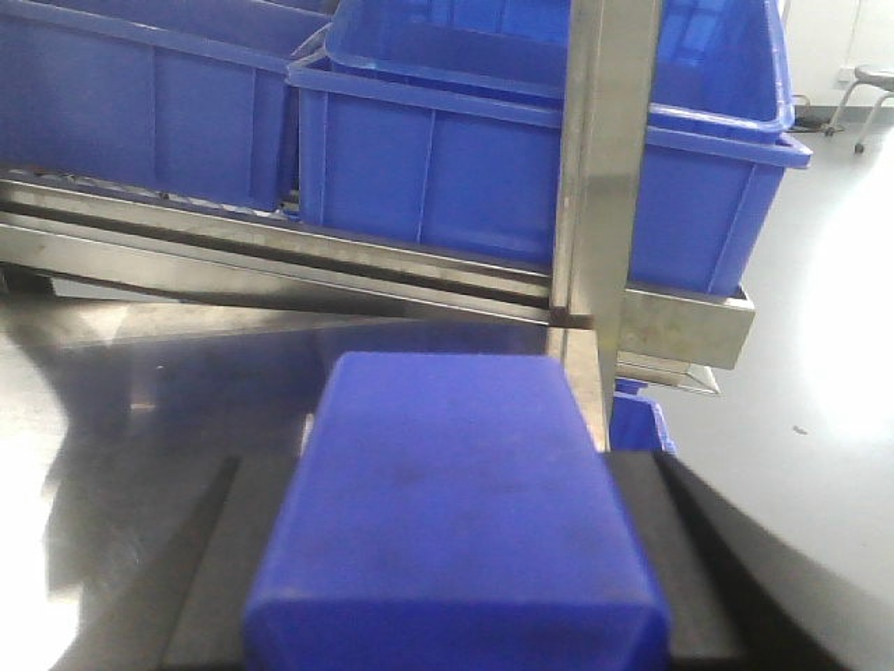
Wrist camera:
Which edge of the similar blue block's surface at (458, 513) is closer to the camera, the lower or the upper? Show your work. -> Normal (right, down, forward): [-0.03, -0.90, -0.44]
Result: The lower edge
